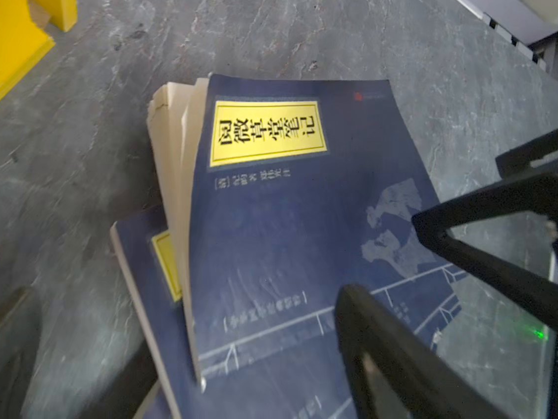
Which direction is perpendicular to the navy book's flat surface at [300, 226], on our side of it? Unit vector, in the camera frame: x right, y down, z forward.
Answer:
x=0.57, y=-0.10, z=-0.81
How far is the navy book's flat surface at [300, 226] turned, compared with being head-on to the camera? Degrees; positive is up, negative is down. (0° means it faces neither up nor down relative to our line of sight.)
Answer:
5
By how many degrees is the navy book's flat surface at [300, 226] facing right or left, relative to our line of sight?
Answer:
right by 38 degrees
